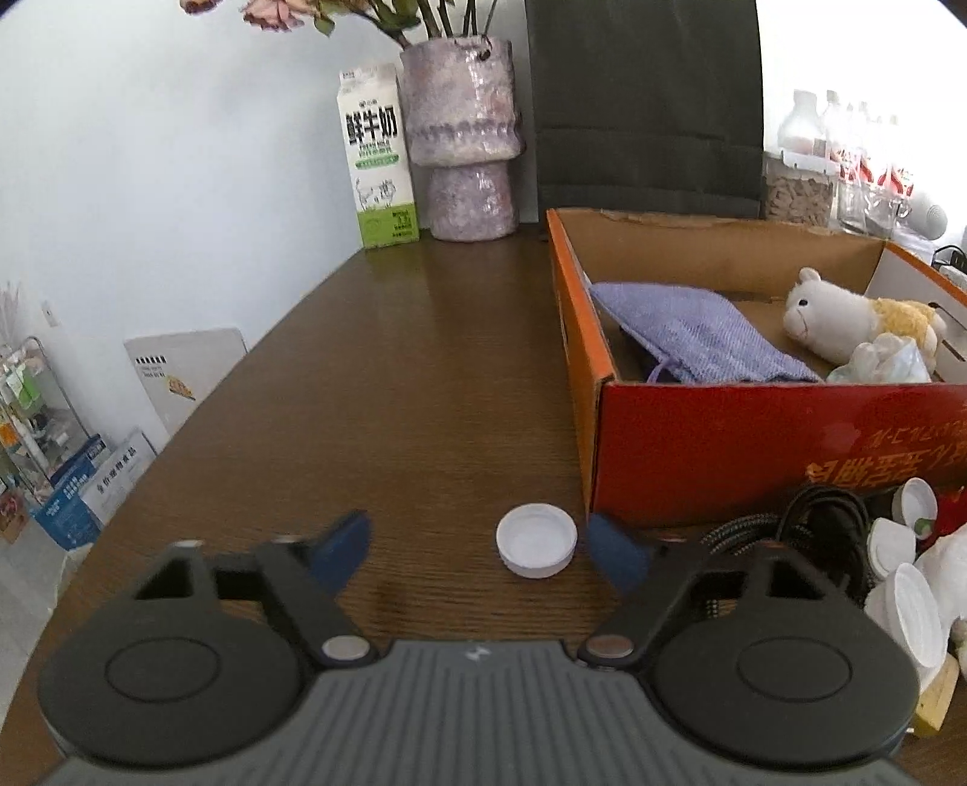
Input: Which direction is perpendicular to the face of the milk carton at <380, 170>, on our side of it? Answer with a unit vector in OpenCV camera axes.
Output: (0.08, 0.55, -0.83)
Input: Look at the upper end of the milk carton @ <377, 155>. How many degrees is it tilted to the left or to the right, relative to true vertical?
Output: 0 degrees
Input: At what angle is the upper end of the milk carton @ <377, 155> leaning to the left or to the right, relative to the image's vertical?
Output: 10 degrees to the left
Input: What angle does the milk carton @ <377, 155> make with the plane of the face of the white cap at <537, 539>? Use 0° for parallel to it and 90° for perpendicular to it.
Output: 85 degrees
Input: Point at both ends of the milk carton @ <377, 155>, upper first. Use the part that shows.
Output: <363, 67> and <393, 244>
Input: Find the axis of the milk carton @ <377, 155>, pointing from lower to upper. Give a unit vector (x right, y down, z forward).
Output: (-0.11, -0.83, -0.55)
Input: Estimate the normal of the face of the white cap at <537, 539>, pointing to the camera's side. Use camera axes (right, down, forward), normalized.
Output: (-0.09, -0.78, -0.62)
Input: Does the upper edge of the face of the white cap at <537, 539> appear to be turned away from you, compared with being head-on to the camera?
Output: yes
